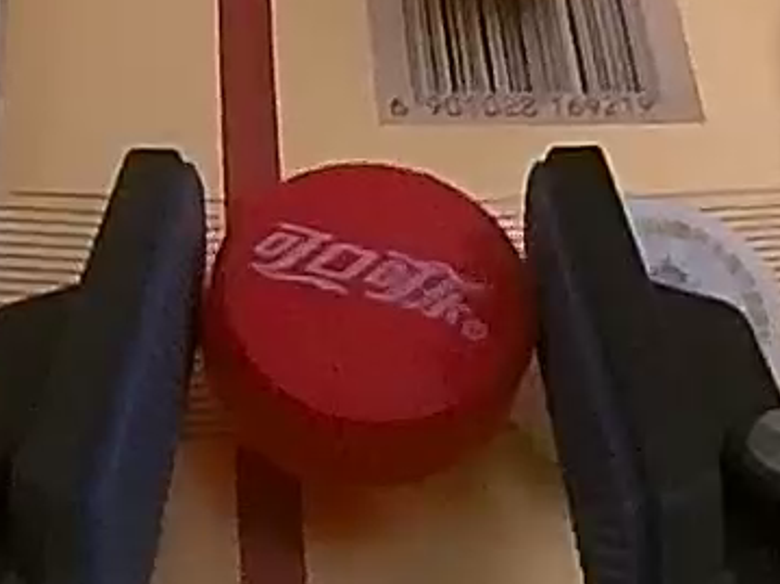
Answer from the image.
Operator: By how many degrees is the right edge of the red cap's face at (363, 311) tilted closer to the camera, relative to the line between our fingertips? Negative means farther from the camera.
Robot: -5
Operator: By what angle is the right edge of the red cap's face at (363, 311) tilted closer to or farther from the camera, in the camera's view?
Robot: 6 degrees farther
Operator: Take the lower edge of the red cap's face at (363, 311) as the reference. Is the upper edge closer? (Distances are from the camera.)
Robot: Nope
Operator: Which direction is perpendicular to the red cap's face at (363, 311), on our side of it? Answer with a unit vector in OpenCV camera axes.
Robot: [0.11, -0.47, -0.87]
